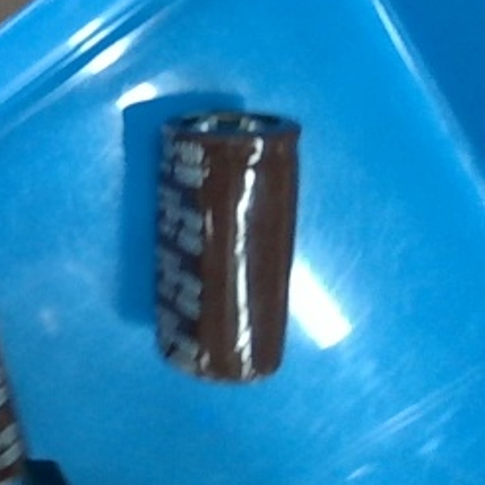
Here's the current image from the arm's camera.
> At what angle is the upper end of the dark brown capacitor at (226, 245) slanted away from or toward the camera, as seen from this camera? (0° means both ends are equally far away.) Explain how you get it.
Ends: upper (230, 112); lower (221, 379)
Axis, lower to upper (right, down, forward): (0.04, -0.93, -0.36)
Result: toward by 22°
